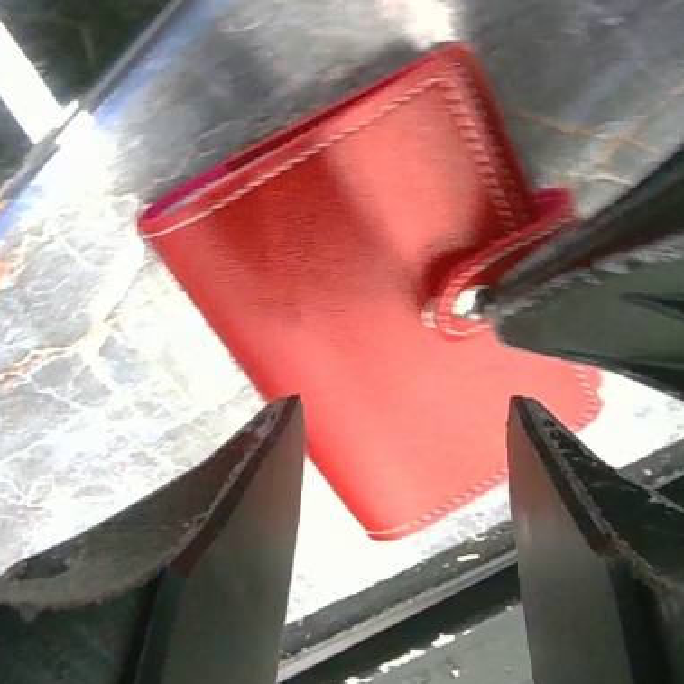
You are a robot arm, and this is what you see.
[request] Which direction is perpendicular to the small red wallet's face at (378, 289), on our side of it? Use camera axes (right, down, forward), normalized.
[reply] (0.08, 0.42, -0.91)
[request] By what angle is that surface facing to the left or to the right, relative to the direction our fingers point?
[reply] 10° right
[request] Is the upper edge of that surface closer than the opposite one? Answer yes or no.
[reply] yes
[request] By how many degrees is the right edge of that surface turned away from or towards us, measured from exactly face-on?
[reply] 8° away
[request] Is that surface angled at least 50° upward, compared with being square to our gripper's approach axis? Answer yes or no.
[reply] no
